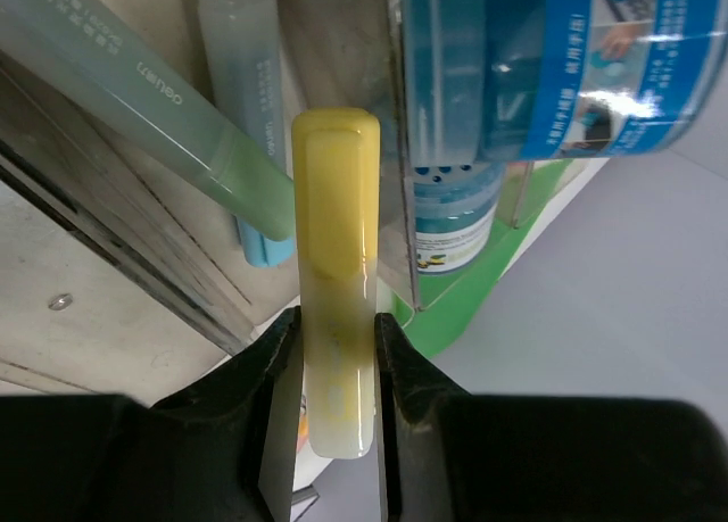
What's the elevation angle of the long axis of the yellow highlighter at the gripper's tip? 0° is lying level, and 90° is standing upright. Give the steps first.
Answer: Ends: lower <337, 458>; upper <337, 108>
Axis, upper to lower (right, down, forward): (-0.03, 0.90, 0.44)
Up: (0.65, 0.62, -0.44)
Result: 20 degrees
